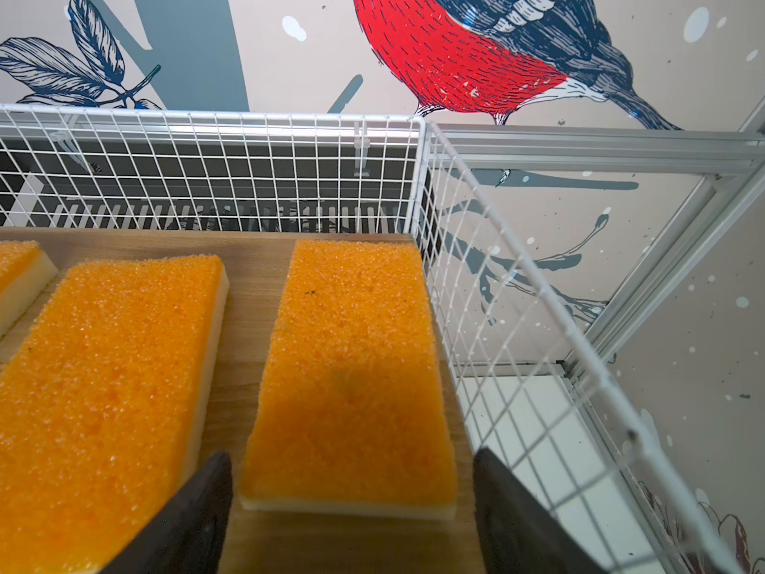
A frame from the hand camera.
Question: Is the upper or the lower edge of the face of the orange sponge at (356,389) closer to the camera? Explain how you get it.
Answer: Normal (right, down, forward): [0.11, -0.70, -0.71]
Result: lower

